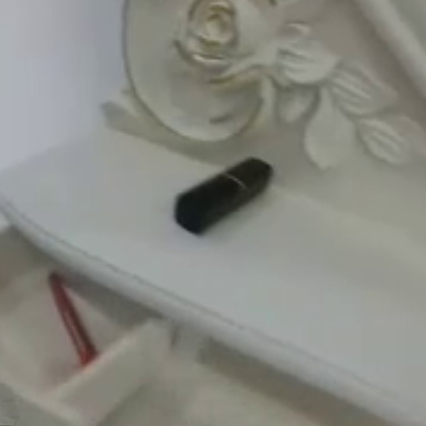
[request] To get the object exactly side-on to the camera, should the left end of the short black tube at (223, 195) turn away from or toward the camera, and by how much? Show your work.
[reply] Ends: left (177, 224); right (271, 165)
Axis, right to left (right, down, forward): x=-0.64, y=0.41, z=-0.64
Result: Turn it 44° away from the camera.
